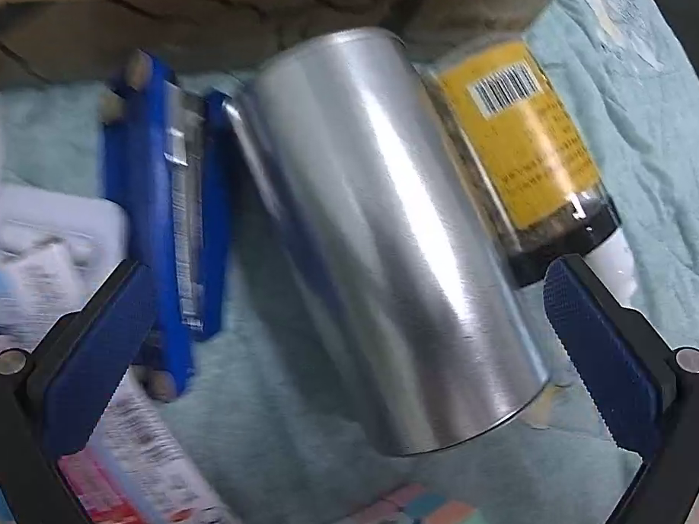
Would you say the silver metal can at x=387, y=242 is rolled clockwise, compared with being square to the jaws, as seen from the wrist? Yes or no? No.
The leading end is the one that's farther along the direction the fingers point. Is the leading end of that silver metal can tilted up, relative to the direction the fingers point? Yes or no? Yes.
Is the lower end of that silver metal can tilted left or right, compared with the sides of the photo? Right.
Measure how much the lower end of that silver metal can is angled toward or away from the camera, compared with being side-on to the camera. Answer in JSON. {"direction": "away", "degrees": 1}
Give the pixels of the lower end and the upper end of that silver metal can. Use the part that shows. x=464, y=440 and x=309, y=40
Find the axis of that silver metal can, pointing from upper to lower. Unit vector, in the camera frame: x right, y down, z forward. [0.35, 0.94, 0.02]
